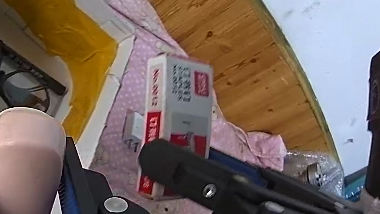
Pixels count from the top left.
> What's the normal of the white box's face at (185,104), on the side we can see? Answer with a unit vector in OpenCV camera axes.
(0.72, -0.07, -0.69)
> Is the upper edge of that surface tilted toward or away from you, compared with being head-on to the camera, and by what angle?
Away from me by 6°
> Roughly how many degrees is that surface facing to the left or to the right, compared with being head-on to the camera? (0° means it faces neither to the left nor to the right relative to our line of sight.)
To the right by 46°
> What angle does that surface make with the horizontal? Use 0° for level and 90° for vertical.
21°
